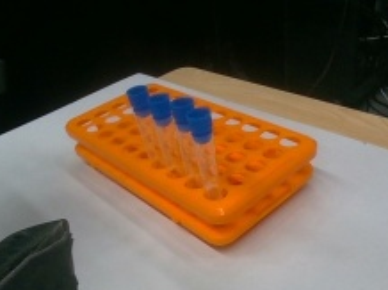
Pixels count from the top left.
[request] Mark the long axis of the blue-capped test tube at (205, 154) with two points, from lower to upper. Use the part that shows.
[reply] (211, 199) and (198, 107)
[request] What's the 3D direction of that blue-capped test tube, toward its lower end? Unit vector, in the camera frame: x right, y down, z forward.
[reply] [0.13, 0.80, 0.58]
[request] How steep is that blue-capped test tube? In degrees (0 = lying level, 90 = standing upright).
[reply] 84°
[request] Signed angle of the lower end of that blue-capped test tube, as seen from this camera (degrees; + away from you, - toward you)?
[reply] 38
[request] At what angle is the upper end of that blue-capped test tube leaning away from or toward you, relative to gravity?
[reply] 6° toward
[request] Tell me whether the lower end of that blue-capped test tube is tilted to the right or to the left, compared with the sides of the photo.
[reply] Right
